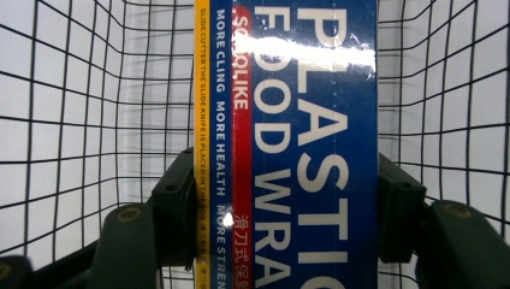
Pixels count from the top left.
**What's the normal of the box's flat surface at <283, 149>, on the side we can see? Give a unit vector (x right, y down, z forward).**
(0.00, 0.01, -1.00)

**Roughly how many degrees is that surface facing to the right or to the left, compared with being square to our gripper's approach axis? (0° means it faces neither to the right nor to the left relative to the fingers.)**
0 degrees.

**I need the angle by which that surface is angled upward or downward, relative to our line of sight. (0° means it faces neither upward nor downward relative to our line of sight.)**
Down by 2 degrees.

